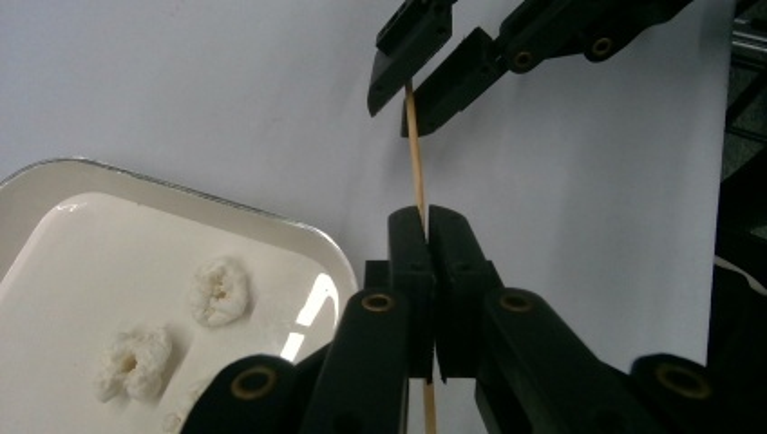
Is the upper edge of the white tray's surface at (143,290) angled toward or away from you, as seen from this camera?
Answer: away from me
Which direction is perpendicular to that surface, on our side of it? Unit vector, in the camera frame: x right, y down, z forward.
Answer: x=-0.03, y=-0.30, z=-0.95
